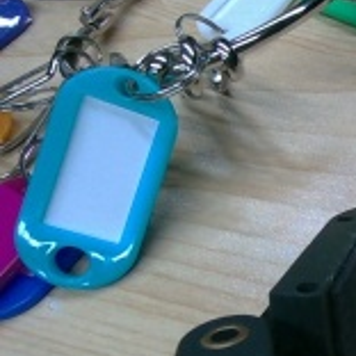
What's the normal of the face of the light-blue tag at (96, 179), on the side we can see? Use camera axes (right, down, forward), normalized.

x=-0.31, y=0.09, z=-0.95

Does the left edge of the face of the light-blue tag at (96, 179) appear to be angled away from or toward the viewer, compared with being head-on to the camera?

away from the viewer

